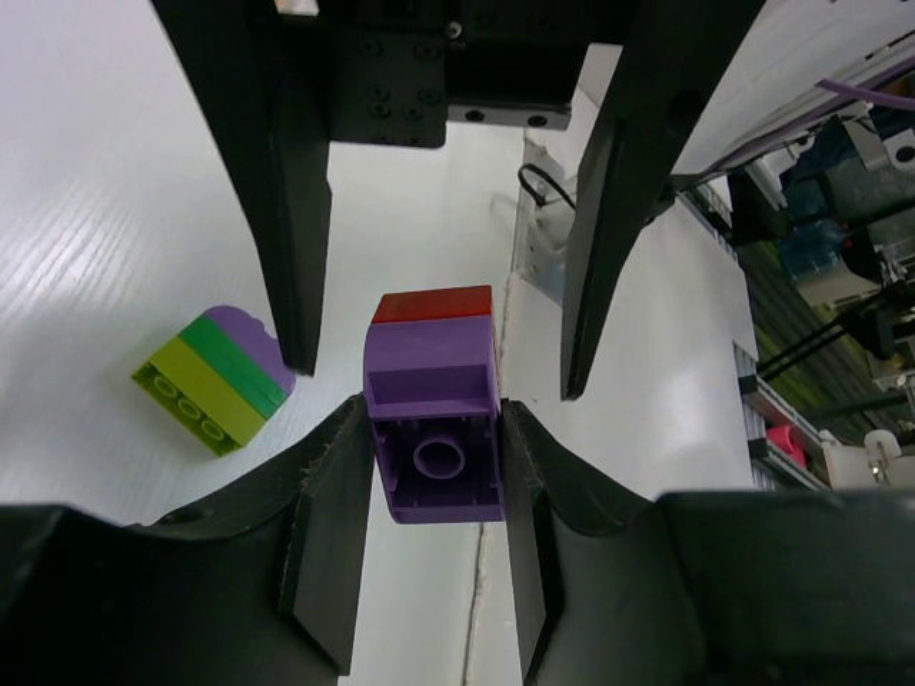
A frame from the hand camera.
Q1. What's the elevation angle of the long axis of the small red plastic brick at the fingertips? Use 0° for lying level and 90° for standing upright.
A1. 47°

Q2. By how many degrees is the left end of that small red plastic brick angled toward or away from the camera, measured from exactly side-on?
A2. Away by 5°

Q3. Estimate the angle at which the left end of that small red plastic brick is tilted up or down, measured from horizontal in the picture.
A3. Down by 5°

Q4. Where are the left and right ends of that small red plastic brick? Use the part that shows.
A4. (371, 310) and (492, 300)

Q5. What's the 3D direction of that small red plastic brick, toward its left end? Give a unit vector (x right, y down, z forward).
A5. (-1.00, 0.08, 0.05)

